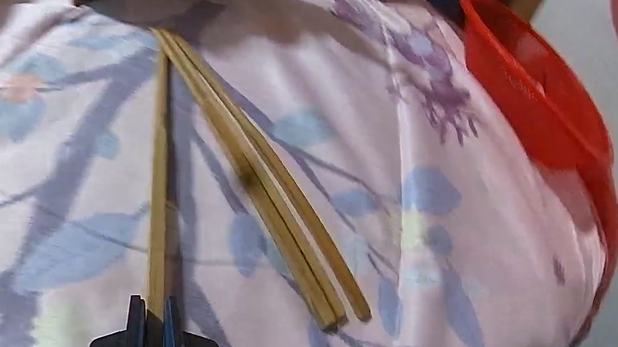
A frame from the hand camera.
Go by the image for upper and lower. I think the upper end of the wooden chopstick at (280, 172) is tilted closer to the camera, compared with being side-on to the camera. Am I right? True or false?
False
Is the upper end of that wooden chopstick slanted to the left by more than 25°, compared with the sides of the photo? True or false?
True
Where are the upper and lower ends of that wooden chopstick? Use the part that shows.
(174, 34) and (369, 320)
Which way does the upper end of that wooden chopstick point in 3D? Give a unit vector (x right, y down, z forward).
(-0.55, -0.76, 0.35)
